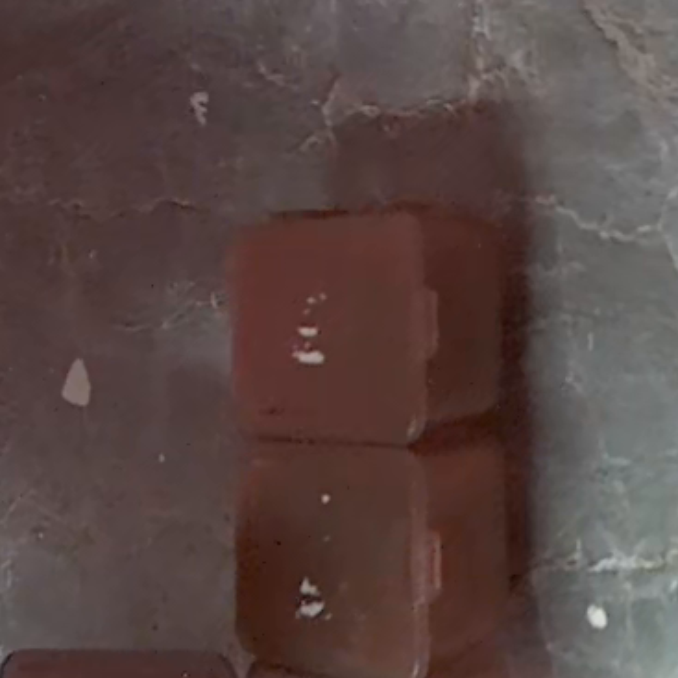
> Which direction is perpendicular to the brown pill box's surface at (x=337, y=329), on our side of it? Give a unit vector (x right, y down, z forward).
(-0.75, 0.05, -0.66)
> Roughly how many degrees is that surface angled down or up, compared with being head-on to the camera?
Down by 4°
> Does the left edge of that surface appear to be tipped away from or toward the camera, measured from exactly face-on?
Away
